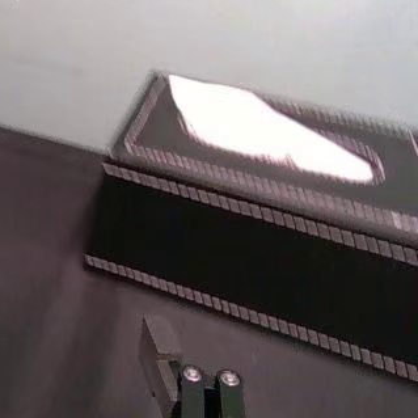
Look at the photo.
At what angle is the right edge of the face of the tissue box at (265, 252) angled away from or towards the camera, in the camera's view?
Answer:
5 degrees towards the camera
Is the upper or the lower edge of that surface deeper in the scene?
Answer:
the lower edge
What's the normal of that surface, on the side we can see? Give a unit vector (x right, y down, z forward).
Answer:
[-0.14, 0.57, -0.81]
